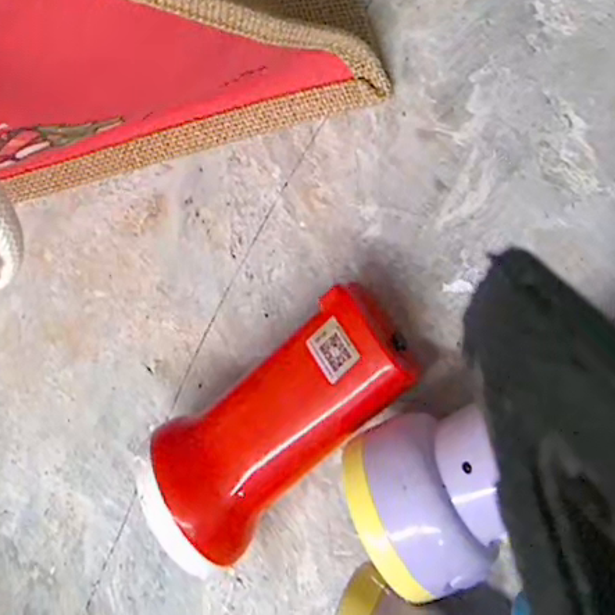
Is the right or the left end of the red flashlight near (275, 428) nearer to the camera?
Right.
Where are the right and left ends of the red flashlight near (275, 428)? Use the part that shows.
(390, 322) and (155, 538)
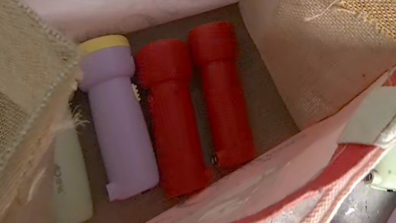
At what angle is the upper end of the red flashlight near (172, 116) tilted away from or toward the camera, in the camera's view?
Away by 2°.
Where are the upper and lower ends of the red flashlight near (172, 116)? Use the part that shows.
(160, 40) and (185, 195)
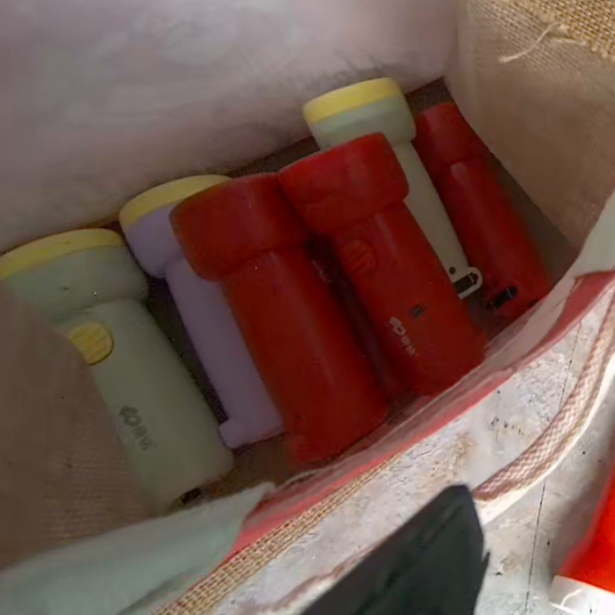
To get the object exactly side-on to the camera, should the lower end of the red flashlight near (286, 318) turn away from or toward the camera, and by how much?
Turn it away from the camera by 3°.
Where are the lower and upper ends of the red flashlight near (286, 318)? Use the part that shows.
(349, 447) and (220, 184)
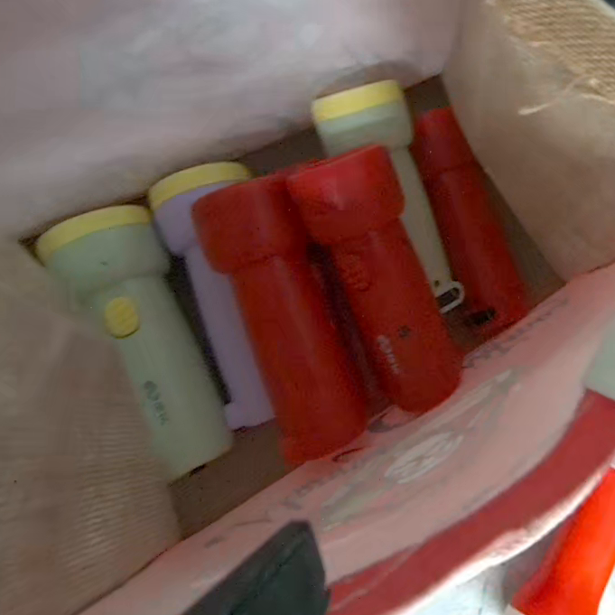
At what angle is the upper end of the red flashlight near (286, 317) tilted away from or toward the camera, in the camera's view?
Toward by 4°.
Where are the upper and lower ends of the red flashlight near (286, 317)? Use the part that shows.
(237, 183) and (334, 450)
